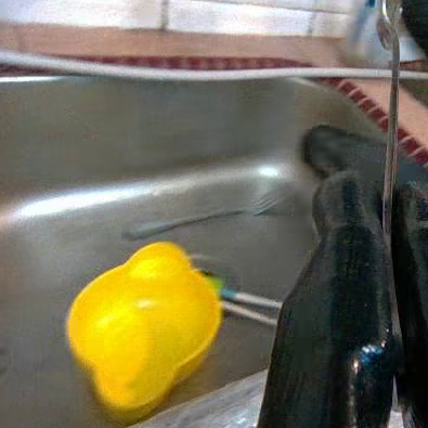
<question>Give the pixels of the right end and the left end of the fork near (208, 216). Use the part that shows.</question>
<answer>(285, 200) and (122, 234)</answer>
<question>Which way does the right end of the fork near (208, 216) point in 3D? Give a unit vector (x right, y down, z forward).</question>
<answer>x=0.94, y=-0.19, z=0.28</answer>
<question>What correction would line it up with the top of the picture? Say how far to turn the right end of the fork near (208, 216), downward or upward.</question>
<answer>Turn it 12 degrees down</answer>
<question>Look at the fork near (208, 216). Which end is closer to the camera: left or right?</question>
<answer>Left</answer>
